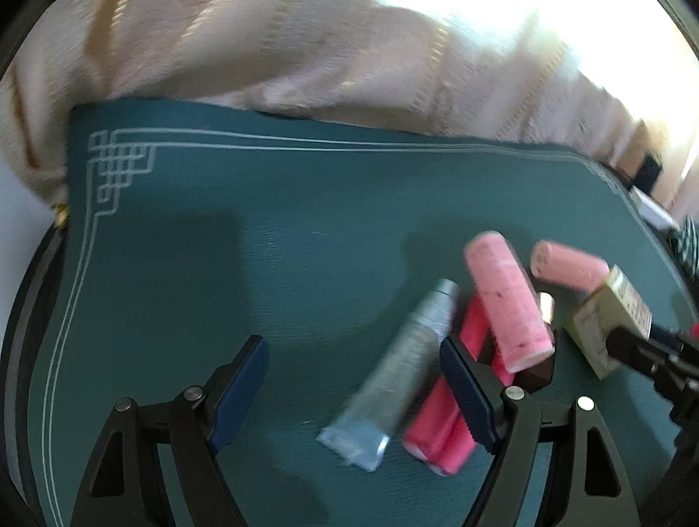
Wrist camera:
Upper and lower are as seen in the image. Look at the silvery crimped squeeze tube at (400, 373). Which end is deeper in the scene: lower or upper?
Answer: upper
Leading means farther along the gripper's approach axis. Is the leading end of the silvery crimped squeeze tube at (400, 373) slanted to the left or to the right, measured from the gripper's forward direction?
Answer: right
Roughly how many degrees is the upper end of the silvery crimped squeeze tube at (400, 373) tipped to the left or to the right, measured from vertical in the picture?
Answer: 31° right
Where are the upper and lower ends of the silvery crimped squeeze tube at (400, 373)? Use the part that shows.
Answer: (450, 280) and (343, 461)
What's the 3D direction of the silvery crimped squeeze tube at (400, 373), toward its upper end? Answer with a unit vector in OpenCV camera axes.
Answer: [0.55, -0.68, 0.49]
